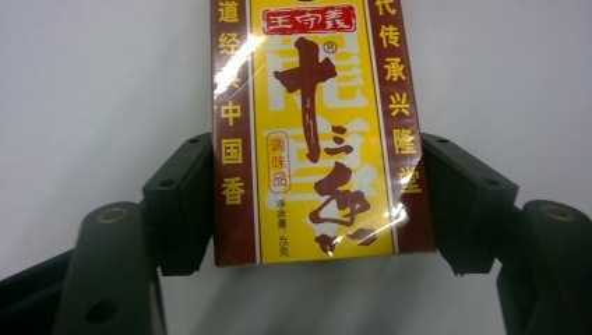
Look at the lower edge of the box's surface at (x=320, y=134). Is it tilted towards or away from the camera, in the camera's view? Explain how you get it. Normal (right, down, forward): (0.01, -0.18, -0.98)
Result: towards the camera
